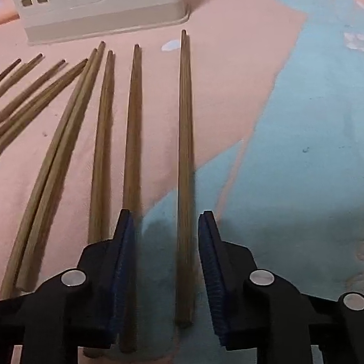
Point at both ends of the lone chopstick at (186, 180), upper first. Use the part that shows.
(184, 30) and (185, 328)

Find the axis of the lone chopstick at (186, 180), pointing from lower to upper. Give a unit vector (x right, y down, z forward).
x=0.00, y=-0.79, z=0.62

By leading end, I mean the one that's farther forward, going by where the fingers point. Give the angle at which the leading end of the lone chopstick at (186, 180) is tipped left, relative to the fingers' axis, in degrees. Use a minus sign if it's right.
-3

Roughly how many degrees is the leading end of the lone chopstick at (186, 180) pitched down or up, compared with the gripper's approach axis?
30° up.

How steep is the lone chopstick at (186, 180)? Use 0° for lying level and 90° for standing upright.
0°.

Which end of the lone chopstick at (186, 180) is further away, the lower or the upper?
The upper end.

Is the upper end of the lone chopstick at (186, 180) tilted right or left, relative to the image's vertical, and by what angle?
0°.

